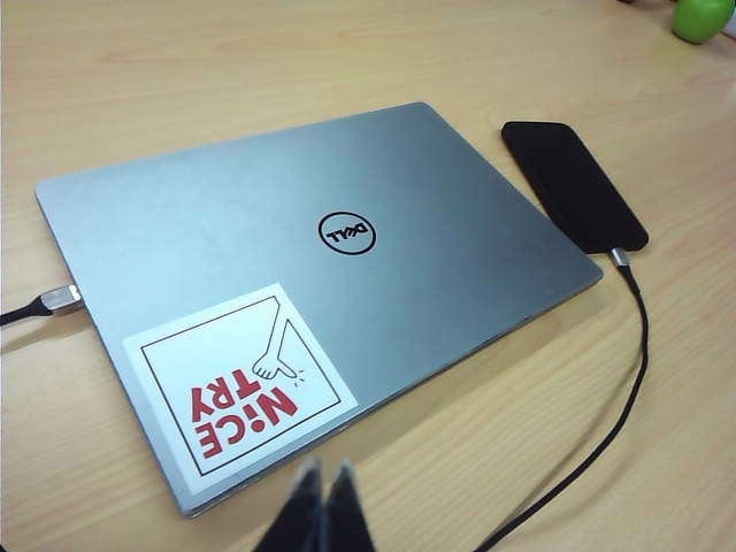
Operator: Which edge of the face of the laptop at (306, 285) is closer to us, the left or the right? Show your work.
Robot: Normal (right, down, forward): x=0.21, y=-0.62, z=-0.75
Result: Left.
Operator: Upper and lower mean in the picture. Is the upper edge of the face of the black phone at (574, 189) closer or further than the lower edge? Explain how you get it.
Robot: Normal (right, down, forward): x=0.20, y=-0.62, z=-0.76
Result: Further.
